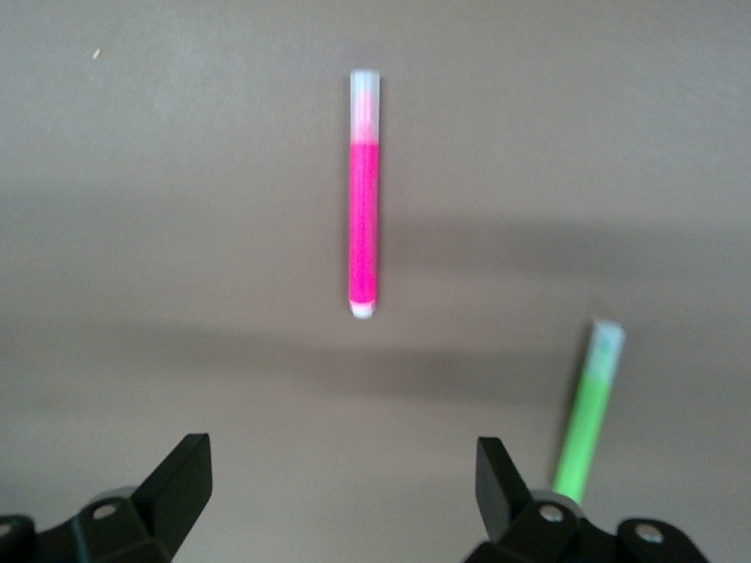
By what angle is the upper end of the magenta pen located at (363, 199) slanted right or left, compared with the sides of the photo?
0°
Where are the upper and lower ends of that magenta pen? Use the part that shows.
(364, 69) and (363, 318)
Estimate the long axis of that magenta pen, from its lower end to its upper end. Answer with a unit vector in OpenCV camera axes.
(0.01, -0.97, -0.24)
